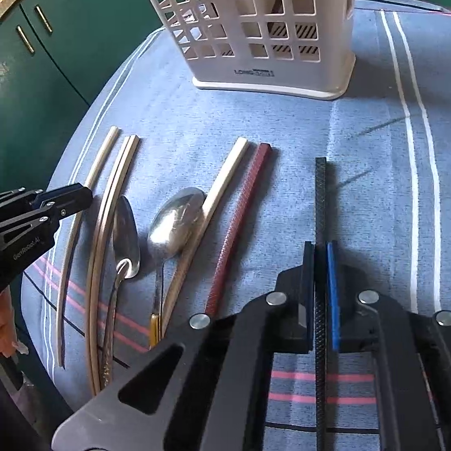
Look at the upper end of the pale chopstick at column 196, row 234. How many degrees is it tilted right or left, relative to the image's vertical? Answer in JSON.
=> {"direction": "right", "degrees": 24}
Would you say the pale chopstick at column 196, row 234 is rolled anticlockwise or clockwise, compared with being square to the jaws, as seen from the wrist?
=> Clockwise
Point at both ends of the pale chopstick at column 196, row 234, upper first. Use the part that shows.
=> column 245, row 138 and column 159, row 333
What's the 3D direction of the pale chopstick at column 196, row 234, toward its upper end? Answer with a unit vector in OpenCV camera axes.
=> x=0.43, y=-0.90, z=0.08
